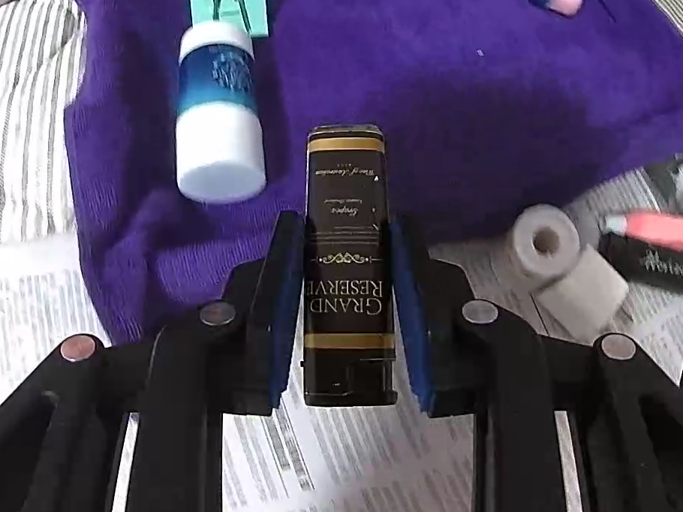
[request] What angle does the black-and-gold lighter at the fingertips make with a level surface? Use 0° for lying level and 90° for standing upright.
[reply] 6°
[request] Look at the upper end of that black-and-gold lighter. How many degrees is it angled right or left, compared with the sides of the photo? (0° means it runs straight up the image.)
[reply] 0°
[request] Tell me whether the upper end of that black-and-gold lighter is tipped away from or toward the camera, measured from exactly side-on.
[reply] Away from the camera
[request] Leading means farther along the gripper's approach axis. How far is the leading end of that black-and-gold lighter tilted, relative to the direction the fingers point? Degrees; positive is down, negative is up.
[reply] -44
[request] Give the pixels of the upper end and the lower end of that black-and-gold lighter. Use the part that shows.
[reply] x=347, y=125 and x=346, y=407
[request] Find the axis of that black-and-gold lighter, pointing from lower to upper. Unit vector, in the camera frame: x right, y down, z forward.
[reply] x=0.00, y=-0.98, z=0.21
